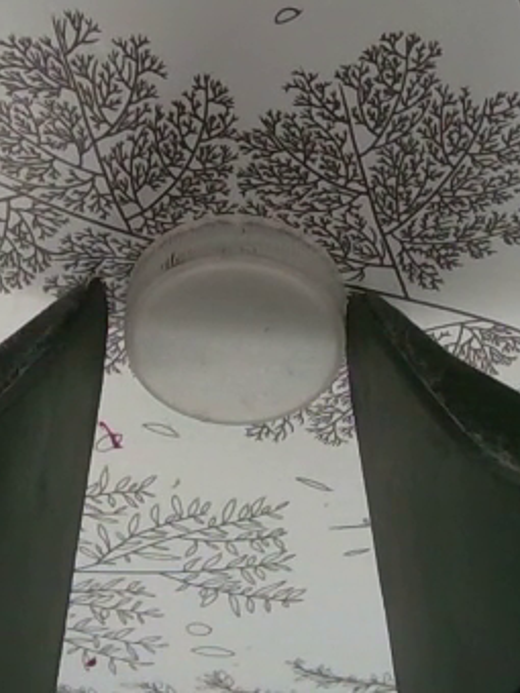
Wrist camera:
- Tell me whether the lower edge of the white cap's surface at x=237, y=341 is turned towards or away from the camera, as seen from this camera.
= Away from the camera.
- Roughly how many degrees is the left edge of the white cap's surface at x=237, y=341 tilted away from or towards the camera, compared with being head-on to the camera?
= 0 degrees.
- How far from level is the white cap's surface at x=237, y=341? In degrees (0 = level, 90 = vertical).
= 3 degrees.
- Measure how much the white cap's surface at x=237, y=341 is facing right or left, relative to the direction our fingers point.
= 0 degrees.
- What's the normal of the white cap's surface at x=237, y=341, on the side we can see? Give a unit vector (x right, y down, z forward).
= (0.02, 0.64, -0.77)
